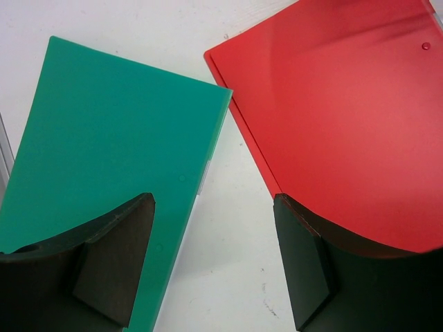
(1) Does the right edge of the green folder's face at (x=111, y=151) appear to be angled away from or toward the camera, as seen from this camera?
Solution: Toward the camera.
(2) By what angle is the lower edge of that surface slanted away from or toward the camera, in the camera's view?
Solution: 4° toward the camera.
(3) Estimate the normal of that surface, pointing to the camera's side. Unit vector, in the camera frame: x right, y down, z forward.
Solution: x=-0.12, y=-0.01, z=-0.99
